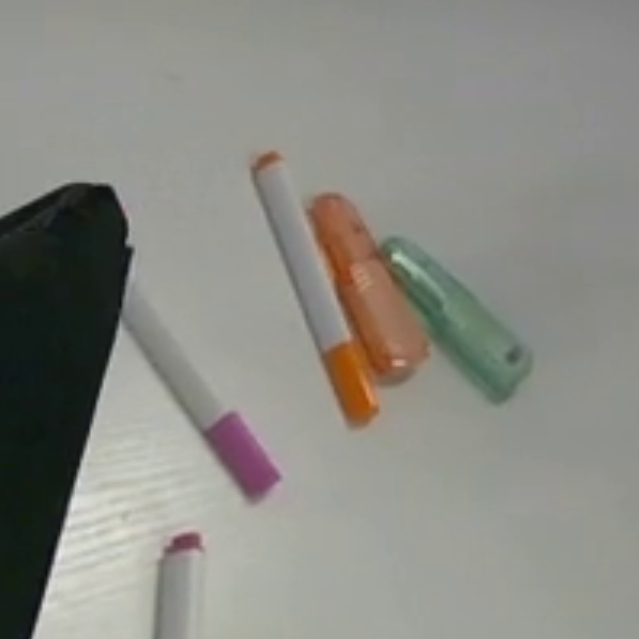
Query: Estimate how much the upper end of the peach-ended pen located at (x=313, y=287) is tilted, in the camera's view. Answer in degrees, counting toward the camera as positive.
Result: -22
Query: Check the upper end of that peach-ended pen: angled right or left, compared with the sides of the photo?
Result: left
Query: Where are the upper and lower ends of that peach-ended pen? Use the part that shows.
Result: (x=261, y=155) and (x=367, y=422)
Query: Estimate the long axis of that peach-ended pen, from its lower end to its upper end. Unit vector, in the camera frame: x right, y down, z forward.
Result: x=-0.35, y=-0.87, z=0.35
